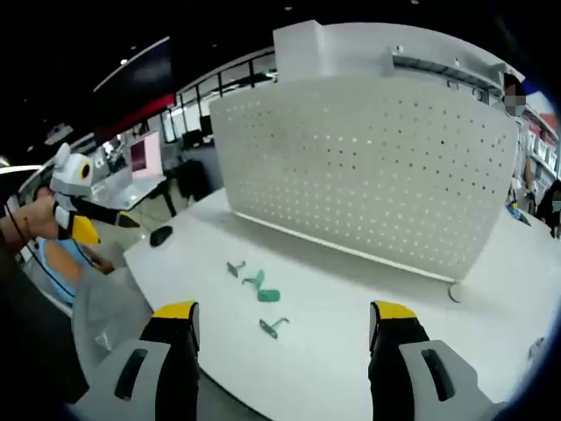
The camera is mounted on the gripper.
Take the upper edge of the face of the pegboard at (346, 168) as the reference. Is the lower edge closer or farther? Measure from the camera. Farther.
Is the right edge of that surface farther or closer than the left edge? Closer.
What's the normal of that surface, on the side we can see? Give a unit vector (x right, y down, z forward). [-0.57, 0.47, -0.68]
